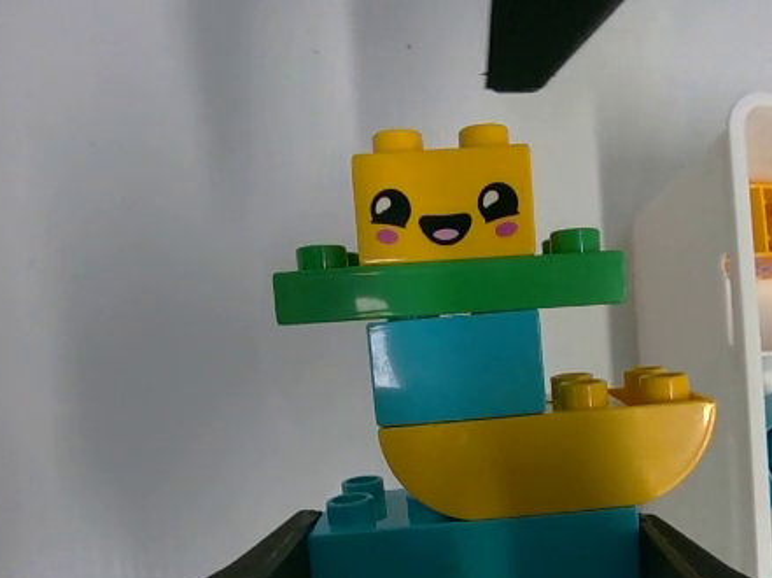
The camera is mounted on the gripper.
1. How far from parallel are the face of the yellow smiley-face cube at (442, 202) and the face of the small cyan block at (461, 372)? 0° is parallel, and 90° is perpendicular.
1 degree
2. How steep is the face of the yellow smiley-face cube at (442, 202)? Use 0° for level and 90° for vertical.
19 degrees
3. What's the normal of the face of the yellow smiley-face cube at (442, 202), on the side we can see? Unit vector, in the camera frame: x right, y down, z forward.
[-0.14, -0.05, -0.99]
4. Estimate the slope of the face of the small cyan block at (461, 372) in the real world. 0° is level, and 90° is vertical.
20 degrees
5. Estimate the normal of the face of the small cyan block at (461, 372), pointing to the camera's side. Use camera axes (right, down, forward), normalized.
[-0.13, -0.03, -0.99]
